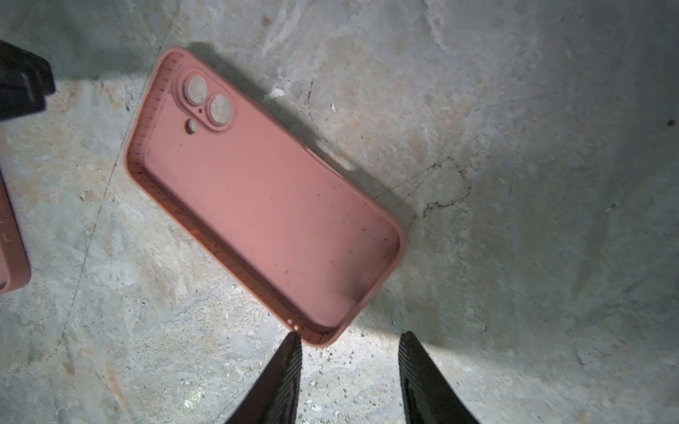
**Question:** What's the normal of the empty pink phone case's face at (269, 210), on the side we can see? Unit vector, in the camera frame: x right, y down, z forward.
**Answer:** x=-0.25, y=0.11, z=-0.96

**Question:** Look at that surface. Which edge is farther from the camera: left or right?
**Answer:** Left.

